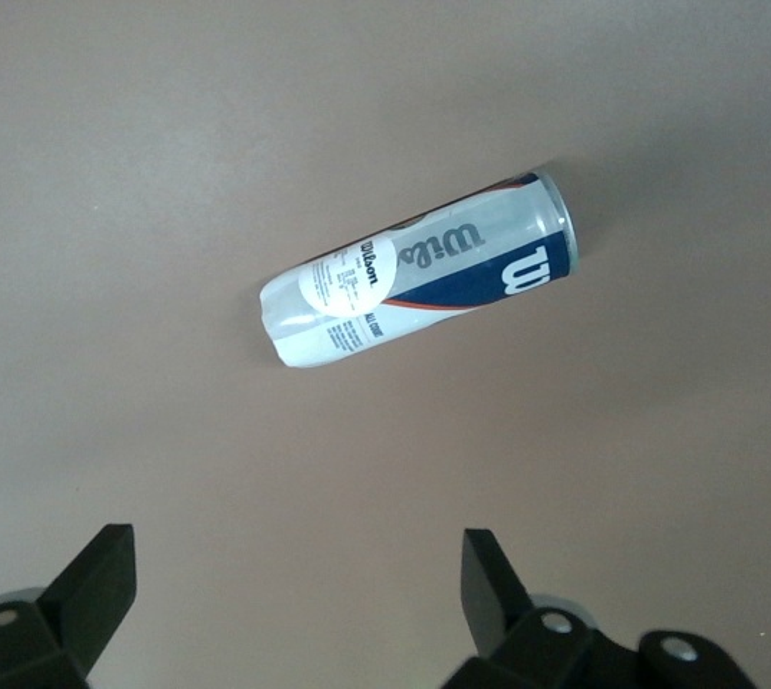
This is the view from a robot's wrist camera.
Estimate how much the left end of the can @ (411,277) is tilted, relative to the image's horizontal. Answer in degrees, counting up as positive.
-21
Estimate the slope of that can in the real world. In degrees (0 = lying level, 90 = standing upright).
0°
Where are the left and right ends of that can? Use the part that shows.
(266,333) and (569,215)
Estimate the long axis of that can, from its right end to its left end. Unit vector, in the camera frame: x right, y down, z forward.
(-0.93, 0.35, 0.11)
